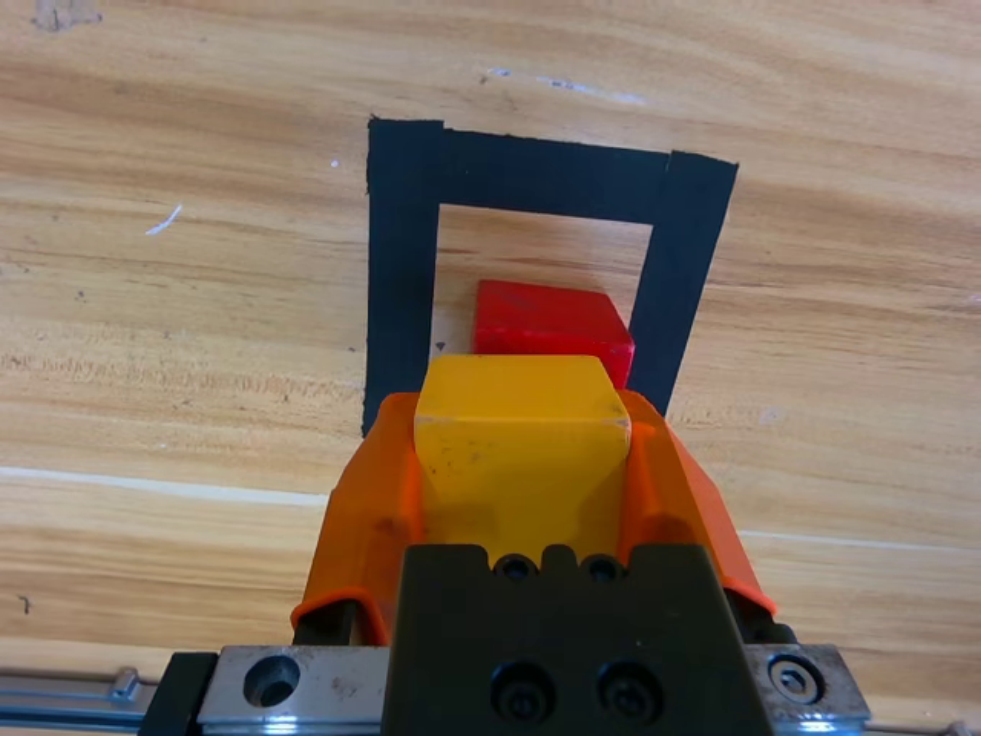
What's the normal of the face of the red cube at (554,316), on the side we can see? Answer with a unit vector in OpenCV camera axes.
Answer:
x=0.10, y=-0.89, z=-0.44
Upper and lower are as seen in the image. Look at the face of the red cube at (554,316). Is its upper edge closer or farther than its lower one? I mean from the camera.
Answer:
Farther.
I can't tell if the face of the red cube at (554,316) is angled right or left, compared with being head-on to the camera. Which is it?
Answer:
Right.
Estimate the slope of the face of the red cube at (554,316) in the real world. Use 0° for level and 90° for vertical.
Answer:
90 degrees.
